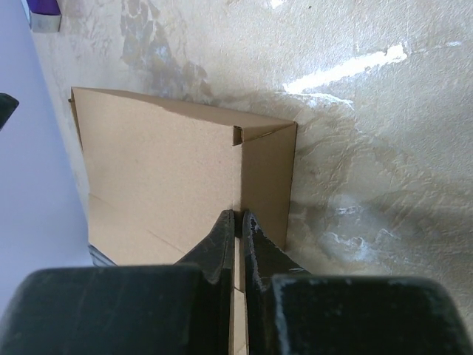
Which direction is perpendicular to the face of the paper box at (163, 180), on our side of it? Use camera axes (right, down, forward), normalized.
[-0.67, 0.24, -0.71]
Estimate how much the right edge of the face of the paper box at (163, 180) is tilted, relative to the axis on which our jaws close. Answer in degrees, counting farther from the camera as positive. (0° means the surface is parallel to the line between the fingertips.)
-41
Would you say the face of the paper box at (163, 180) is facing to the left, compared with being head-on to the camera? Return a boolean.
true
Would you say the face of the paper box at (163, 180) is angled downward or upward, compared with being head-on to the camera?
downward
